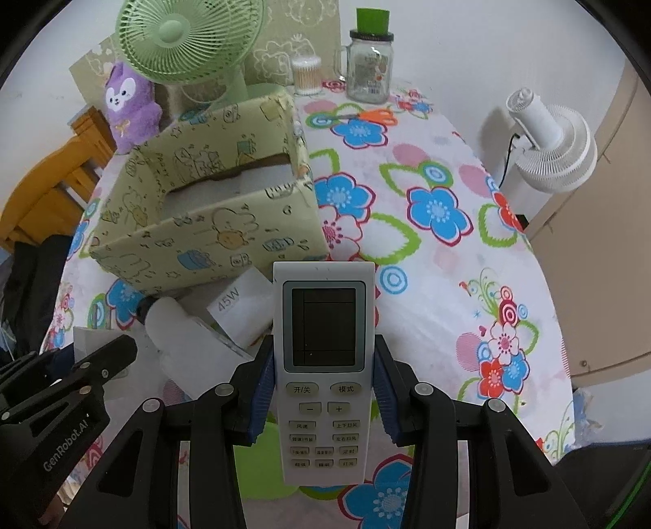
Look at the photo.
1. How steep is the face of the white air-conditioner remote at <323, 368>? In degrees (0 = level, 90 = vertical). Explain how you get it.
Normal (right, down, forward): x=0.03, y=-0.11, z=-0.99
Up: x=-0.04, y=-0.46, z=-0.89
Result: 21 degrees
